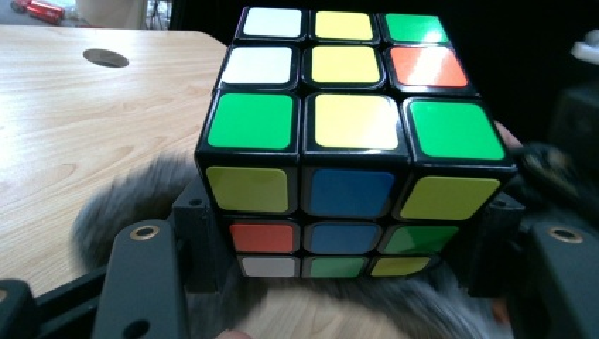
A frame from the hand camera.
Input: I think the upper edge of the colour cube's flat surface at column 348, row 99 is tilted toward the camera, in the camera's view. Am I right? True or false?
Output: false
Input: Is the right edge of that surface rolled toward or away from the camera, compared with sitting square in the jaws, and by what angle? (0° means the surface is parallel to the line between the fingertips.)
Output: away by 1 degree
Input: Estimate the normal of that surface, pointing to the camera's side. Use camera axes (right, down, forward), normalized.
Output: [0.03, -0.54, -0.84]
